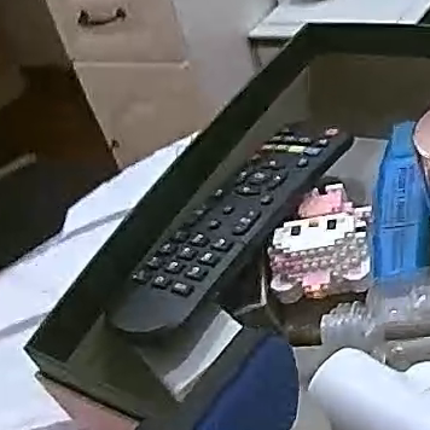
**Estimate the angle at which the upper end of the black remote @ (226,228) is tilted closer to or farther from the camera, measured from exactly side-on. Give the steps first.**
Ends: upper (334,120); lower (124,338)
Axis, lower to upper (right, down, forward): [0.62, -0.59, 0.52]
Result: farther from the camera by 32°

